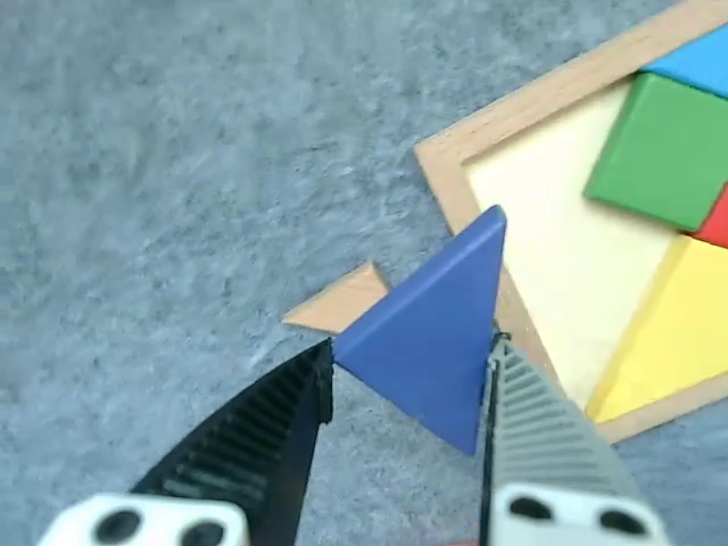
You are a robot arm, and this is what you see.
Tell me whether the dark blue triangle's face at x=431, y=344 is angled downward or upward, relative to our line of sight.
down
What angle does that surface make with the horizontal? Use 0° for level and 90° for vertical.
11 deg
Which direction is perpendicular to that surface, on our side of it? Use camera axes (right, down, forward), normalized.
x=-0.02, y=0.53, z=-0.85
